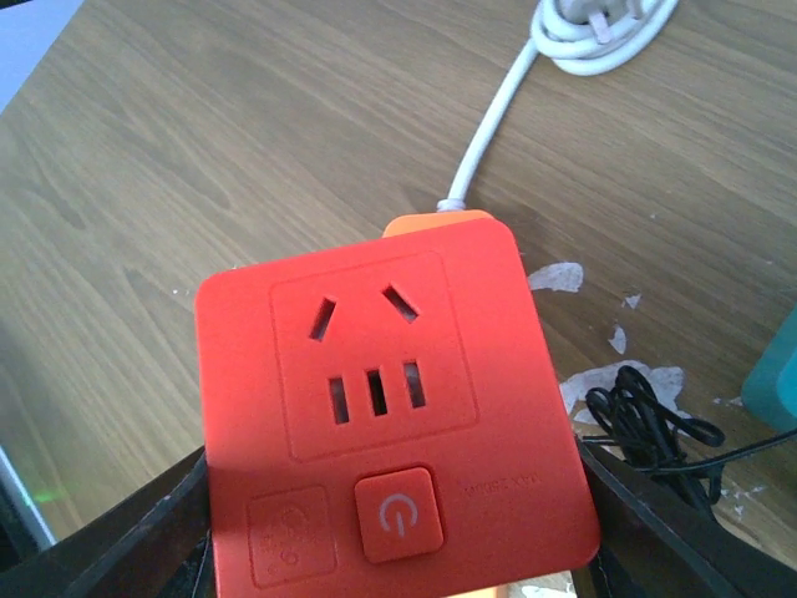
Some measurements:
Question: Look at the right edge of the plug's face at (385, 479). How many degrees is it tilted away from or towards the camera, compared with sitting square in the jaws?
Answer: Towards by 3 deg

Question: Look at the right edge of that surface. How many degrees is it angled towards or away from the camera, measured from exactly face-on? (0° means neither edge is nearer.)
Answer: Towards by 5 deg

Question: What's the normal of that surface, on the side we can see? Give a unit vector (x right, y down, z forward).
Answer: x=-0.06, y=-0.29, z=-0.95

